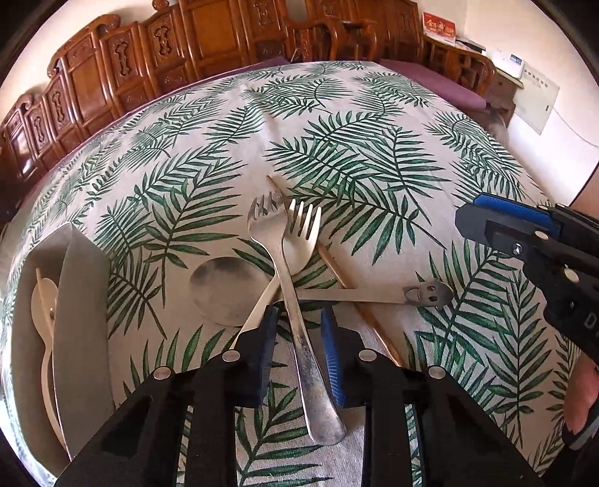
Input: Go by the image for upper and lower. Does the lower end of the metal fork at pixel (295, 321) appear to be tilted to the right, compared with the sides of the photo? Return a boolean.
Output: true
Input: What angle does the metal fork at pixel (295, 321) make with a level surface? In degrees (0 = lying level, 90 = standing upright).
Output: 6°
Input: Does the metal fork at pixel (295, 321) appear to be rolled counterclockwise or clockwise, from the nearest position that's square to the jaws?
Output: counterclockwise
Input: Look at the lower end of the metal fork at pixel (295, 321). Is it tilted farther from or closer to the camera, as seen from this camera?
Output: closer to the camera
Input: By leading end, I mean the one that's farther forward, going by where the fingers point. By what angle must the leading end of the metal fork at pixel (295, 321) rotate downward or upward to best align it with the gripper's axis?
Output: turn it downward by 50°
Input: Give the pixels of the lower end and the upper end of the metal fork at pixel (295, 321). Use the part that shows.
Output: (332, 444) and (261, 195)
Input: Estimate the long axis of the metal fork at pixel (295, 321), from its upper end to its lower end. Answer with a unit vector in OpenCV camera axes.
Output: [0.27, 0.86, -0.44]
